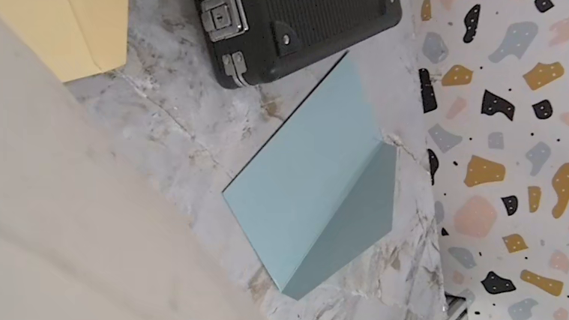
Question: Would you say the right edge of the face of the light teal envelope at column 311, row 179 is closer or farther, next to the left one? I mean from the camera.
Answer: Farther.

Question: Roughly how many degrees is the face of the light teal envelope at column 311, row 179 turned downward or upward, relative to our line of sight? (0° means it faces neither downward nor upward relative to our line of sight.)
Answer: Down by 2 deg.

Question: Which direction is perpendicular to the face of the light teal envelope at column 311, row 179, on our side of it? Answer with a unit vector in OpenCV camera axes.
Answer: [0.72, 0.00, -0.69]

